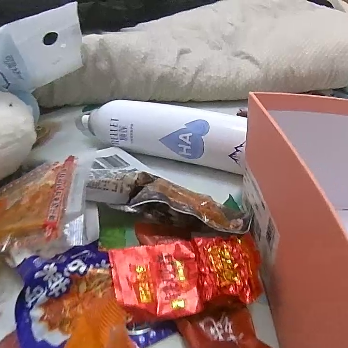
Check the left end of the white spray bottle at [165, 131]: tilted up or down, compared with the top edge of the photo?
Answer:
up
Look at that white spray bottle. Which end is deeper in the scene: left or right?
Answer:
the left end
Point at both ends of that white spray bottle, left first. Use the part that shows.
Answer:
[81, 118] and [246, 150]
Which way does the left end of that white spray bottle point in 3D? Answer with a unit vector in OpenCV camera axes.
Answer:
x=-0.92, y=-0.22, z=0.32
